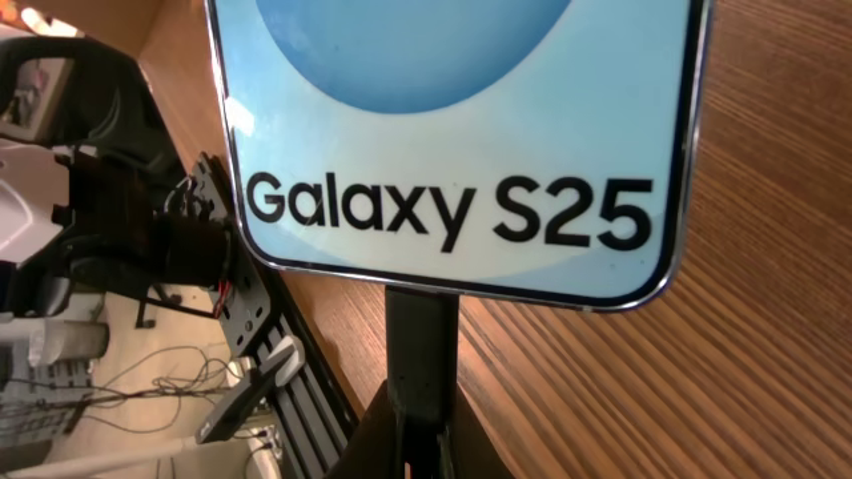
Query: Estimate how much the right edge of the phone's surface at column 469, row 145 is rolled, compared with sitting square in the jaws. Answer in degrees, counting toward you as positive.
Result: 21
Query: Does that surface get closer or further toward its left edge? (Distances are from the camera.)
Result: Further
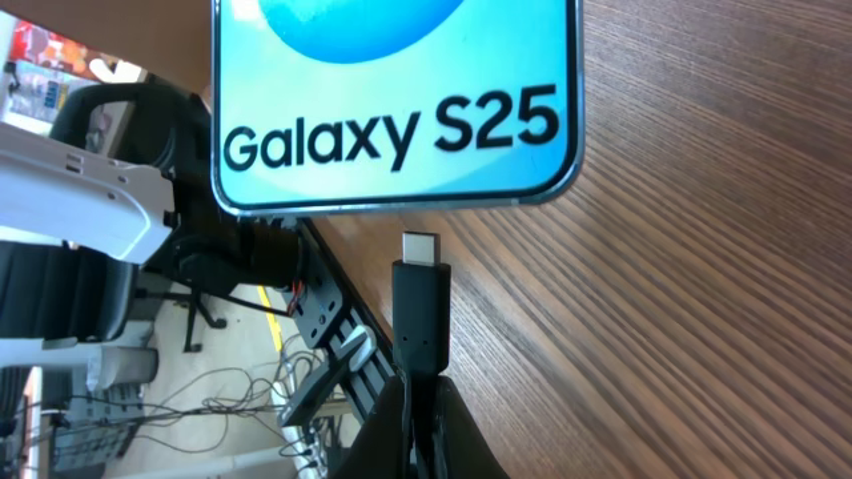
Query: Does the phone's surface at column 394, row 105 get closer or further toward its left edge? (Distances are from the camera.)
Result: Further
